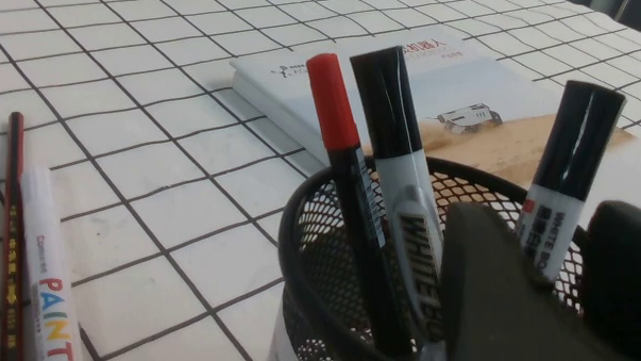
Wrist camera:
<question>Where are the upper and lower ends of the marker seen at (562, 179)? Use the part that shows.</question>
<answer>(598, 85) and (528, 271)</answer>
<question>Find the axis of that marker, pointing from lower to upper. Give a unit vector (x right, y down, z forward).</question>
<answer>x=0.33, y=-0.93, z=-0.16</answer>
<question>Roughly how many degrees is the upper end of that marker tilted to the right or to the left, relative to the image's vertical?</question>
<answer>21 deg to the right</answer>
